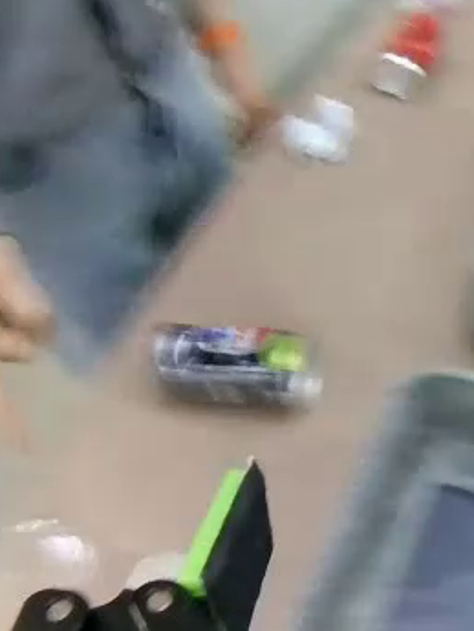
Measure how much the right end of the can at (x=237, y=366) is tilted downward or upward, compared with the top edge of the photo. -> Downward by 6°
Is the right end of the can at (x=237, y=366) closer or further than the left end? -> Closer
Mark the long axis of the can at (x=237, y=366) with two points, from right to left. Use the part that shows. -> (x=323, y=375) and (x=151, y=357)
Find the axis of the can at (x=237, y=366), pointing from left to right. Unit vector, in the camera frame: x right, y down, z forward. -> [0.94, 0.08, -0.32]
